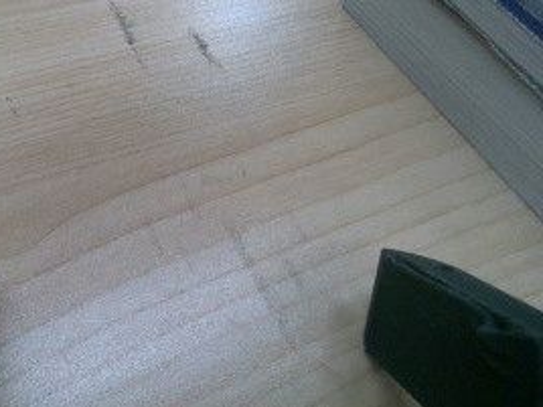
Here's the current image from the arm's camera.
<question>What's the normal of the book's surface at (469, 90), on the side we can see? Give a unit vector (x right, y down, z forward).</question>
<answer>(-0.83, 0.29, -0.48)</answer>
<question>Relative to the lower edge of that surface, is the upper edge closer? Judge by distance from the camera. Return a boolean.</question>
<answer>true</answer>
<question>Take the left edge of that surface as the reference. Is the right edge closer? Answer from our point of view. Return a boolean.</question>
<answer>true</answer>
